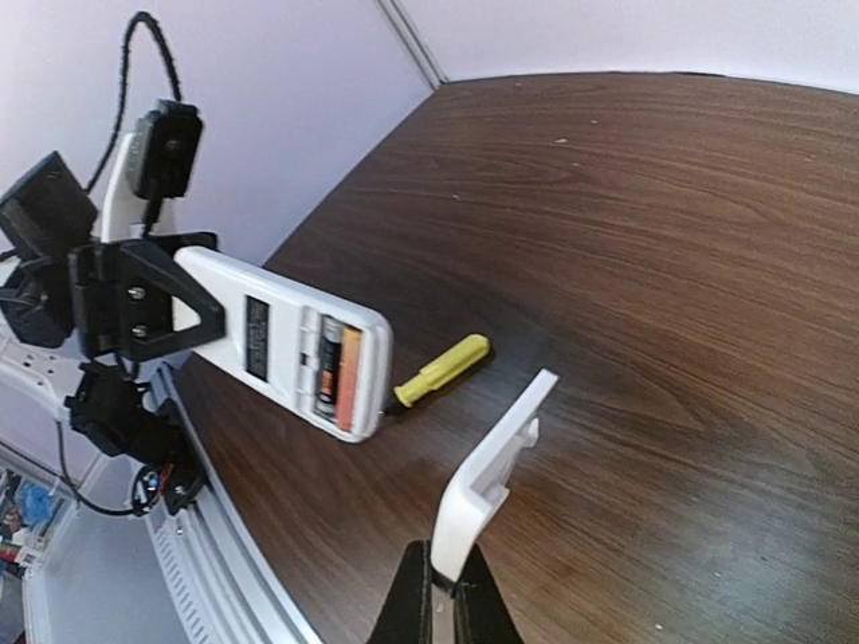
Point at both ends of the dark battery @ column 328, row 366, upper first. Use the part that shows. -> column 333, row 316 and column 325, row 416
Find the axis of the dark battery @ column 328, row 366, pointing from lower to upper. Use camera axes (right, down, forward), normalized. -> x=0.16, y=-0.93, z=-0.33
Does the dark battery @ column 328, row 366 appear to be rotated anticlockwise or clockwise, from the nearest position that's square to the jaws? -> clockwise
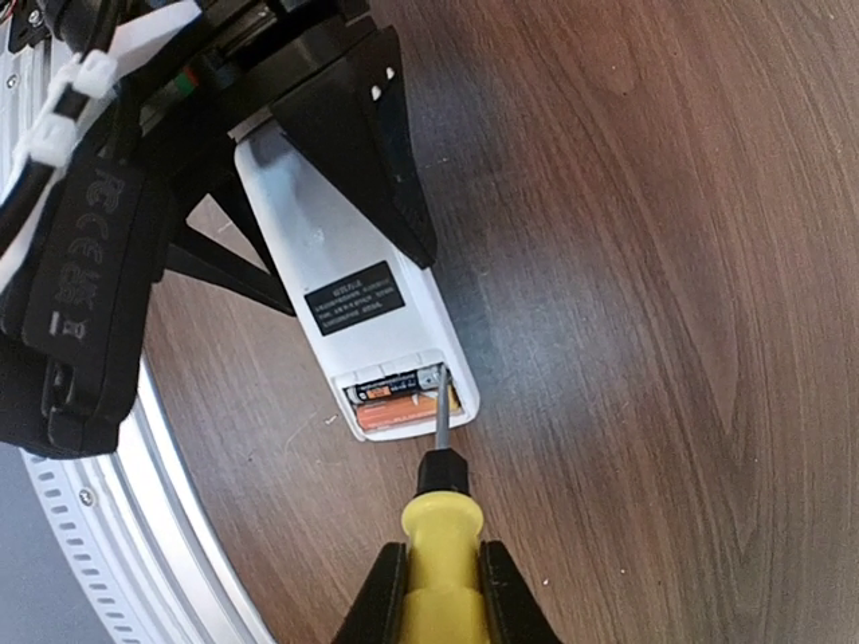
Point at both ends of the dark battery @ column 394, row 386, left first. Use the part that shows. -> column 346, row 396 and column 442, row 376
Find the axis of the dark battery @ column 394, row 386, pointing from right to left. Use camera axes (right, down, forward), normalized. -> x=-0.92, y=0.24, z=0.30
